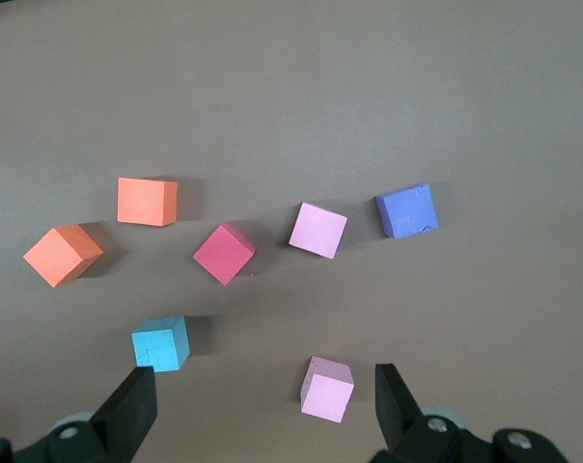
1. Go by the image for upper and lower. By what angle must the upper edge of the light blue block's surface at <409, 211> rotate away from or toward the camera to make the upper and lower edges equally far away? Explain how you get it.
Normal (right, down, forward): (-0.04, 0.11, -0.99)
Result: Turn it 3 degrees away from the camera
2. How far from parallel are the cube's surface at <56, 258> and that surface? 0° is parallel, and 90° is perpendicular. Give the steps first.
Normal (right, down, forward): (-0.01, 0.11, -0.99)
Other normal: (-0.04, 0.11, -0.99)
Result: 1 degree
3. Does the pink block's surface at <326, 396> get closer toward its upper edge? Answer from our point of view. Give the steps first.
Normal (right, down, forward): (-0.04, 0.11, -0.99)
Result: Yes
